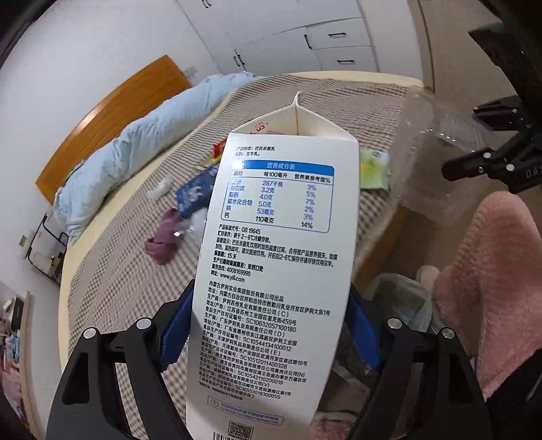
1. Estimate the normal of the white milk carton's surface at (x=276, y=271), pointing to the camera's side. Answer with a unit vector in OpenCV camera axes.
[-0.19, -0.24, -0.95]
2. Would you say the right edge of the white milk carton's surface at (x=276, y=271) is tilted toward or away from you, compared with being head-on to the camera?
toward
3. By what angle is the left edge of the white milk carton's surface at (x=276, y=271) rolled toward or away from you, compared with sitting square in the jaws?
away by 12°
